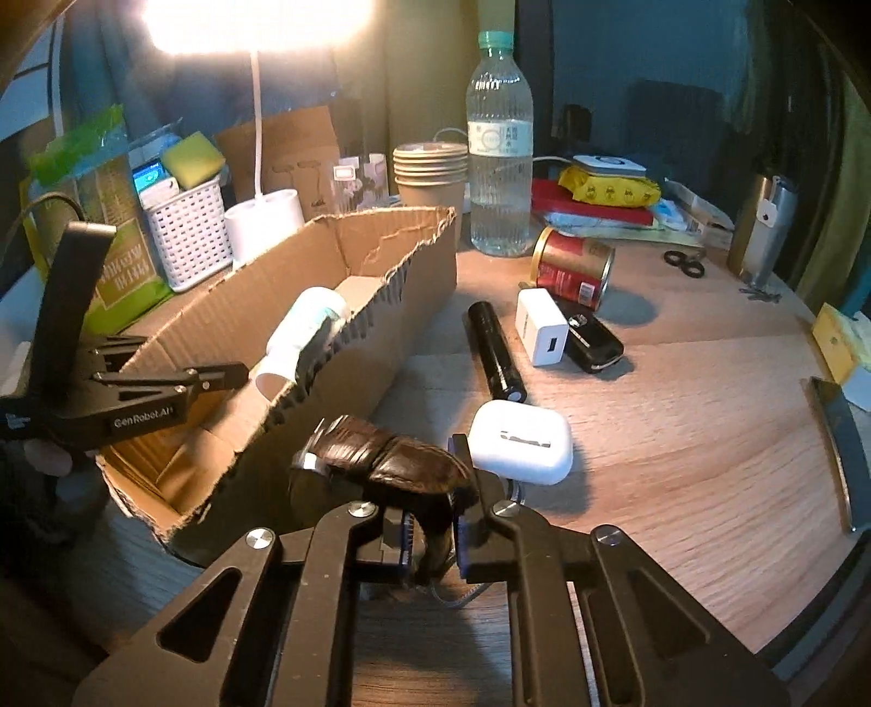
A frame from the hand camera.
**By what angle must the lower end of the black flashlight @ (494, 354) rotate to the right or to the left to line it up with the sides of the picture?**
Turn it to the left by 20°.

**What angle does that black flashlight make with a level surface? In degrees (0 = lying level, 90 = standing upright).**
1°.

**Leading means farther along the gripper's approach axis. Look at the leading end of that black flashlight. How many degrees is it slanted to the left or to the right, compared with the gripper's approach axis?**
To the left by 7°.

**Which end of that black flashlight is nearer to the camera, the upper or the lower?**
The lower end.

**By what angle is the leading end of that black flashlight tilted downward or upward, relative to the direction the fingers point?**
Upward by 27°.

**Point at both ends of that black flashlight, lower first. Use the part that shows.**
(513, 407) and (475, 302)

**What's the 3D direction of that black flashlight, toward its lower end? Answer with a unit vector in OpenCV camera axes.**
[0.12, 0.66, -0.74]

